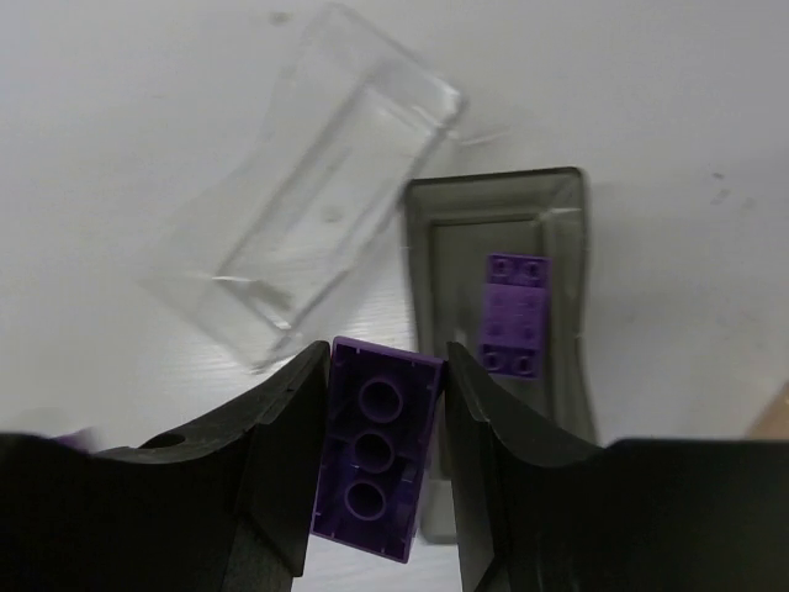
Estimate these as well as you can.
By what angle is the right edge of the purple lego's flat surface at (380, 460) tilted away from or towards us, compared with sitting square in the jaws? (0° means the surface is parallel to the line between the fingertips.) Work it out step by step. Normal (right, down, forward): [-0.15, 0.02, -0.99]
Line between the fingertips: [1.00, 0.00, -0.03]
Result: Towards us by 7 degrees
